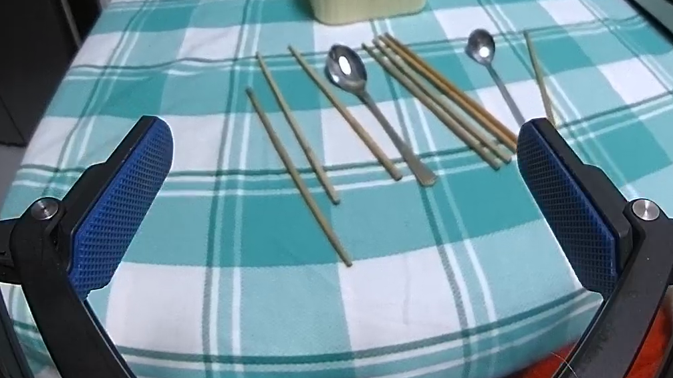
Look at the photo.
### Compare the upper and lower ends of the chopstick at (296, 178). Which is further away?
The upper end.

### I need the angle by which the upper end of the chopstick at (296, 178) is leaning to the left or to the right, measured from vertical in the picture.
30° to the left.

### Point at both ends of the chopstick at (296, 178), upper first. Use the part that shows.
(247, 87) and (350, 266)

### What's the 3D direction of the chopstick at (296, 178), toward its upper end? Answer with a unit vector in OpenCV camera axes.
x=-0.46, y=-0.72, z=0.51

